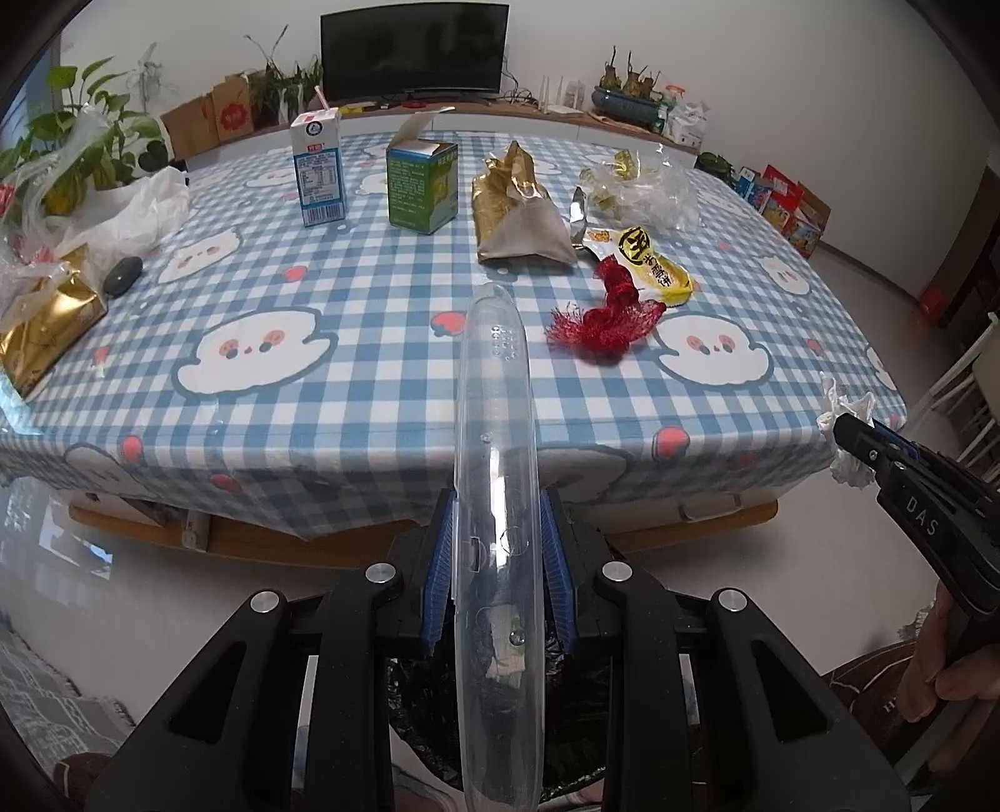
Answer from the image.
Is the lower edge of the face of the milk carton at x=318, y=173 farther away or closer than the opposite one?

Farther away

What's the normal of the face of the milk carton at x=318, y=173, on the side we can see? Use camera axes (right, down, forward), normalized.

[0.32, 0.78, -0.54]

